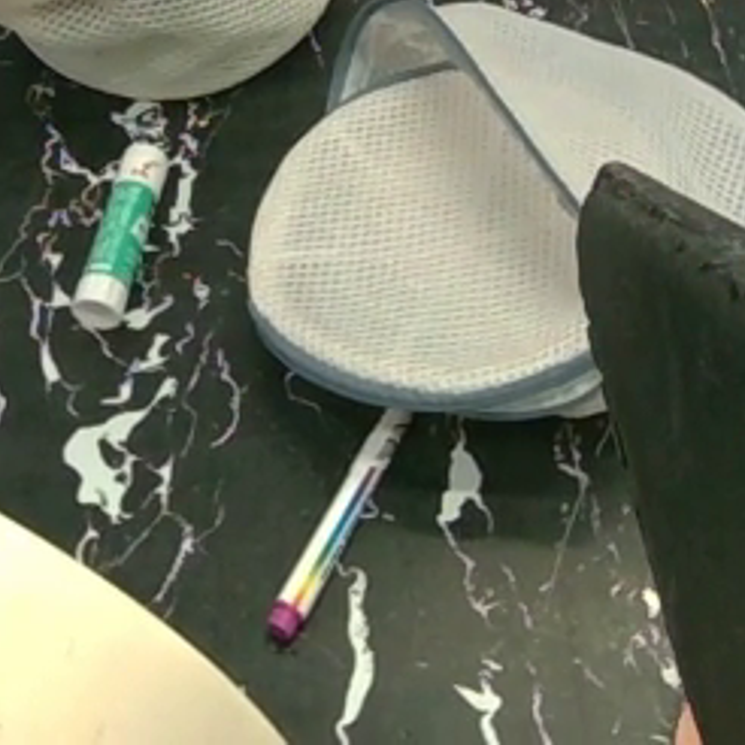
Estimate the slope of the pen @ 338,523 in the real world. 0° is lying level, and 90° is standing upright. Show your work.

Ends: upper 401,407; lower 272,643
Axis, lower to upper (right, down, forward): (0.45, -0.75, 0.48)
Up: (-0.03, -0.55, -0.84)
Result: 0 degrees.

